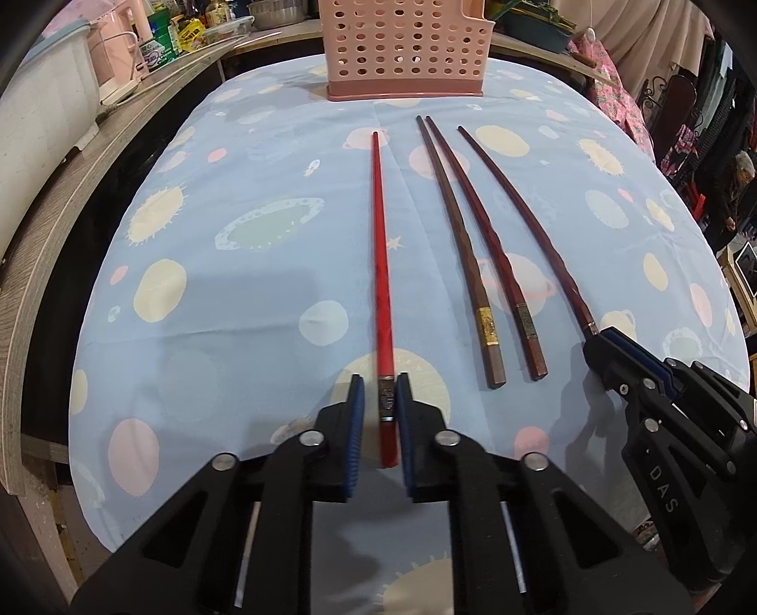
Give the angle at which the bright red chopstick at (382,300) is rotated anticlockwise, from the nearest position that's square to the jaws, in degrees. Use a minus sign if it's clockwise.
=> 3
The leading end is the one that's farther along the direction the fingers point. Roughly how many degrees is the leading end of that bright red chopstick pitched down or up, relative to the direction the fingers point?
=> 48 degrees up
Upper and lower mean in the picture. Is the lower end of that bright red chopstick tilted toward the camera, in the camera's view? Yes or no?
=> Yes
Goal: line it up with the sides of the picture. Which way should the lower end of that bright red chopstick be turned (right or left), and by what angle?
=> Turn it 3 degrees left
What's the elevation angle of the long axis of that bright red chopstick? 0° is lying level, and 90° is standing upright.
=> 0 degrees
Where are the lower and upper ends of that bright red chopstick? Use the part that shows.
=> (389,468) and (374,132)
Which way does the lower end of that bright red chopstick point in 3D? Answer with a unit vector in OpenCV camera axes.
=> x=0.03, y=0.90, z=-0.44
